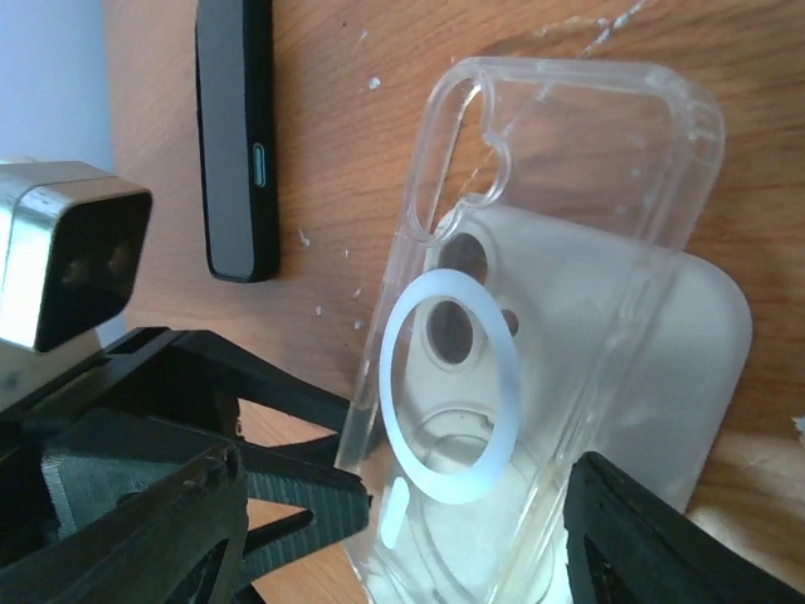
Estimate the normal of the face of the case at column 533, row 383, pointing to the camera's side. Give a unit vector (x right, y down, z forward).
x=-0.75, y=0.07, z=-0.66
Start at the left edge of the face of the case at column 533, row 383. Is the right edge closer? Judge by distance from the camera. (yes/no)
yes
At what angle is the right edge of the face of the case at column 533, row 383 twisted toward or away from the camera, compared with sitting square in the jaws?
toward by 48 deg
